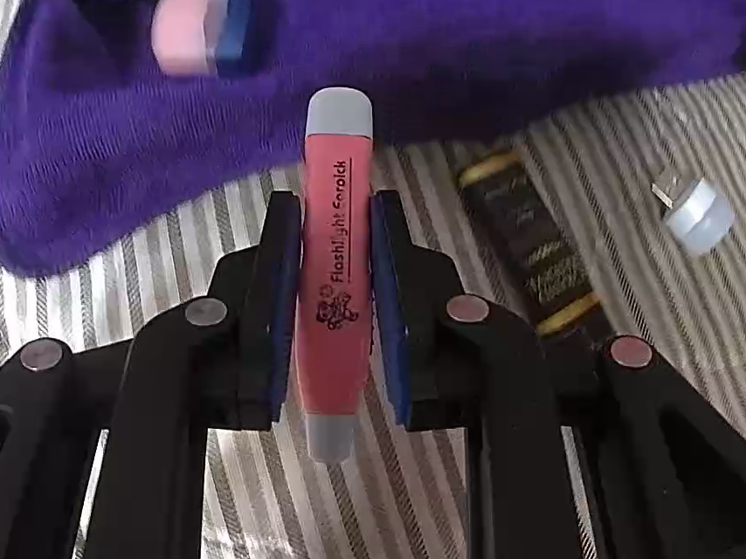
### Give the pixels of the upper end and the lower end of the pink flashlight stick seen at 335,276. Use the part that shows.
342,87 and 327,462

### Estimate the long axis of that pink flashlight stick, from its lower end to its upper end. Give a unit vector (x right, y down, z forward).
[0.02, -1.00, 0.09]

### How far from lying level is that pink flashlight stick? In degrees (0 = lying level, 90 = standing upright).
8 degrees

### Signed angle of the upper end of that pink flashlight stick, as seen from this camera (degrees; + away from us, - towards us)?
6

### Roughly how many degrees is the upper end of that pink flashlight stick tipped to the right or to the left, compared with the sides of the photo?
right by 2 degrees

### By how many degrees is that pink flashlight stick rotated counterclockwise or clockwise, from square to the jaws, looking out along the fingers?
CW by 3 degrees

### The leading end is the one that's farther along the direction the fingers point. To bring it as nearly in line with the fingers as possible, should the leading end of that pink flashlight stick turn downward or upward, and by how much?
turn it down by 48 degrees

